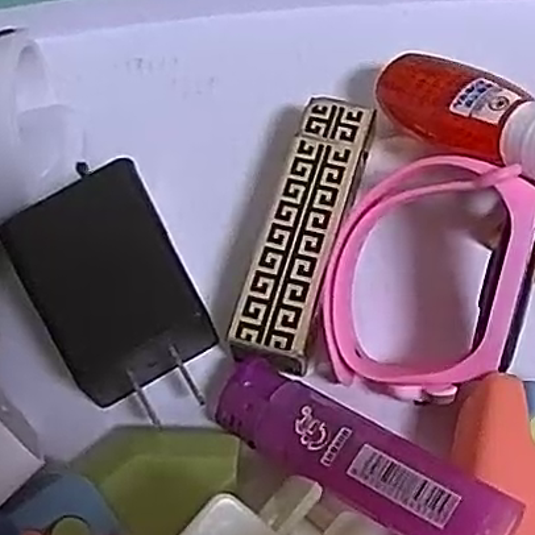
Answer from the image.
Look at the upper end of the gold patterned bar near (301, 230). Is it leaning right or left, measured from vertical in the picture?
right
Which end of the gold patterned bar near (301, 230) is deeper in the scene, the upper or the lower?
upper
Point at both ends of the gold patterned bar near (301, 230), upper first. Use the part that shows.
(348, 101) and (256, 360)
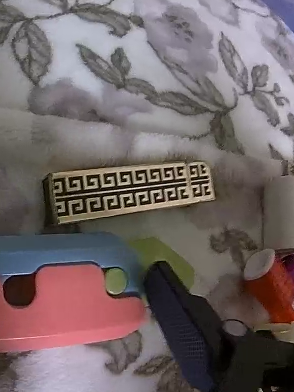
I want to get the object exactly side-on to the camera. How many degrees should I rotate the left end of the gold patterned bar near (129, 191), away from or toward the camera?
turn it 29 degrees away from the camera
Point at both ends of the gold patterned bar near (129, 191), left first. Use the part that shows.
(45, 202) and (212, 178)
